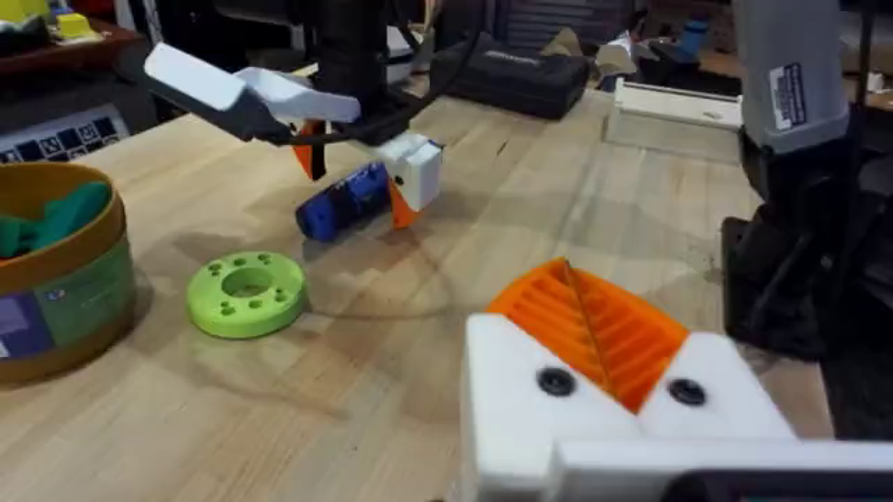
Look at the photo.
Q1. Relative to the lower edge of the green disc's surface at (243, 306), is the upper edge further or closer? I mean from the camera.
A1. further

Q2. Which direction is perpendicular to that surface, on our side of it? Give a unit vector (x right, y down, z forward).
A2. [0.09, -0.81, -0.58]

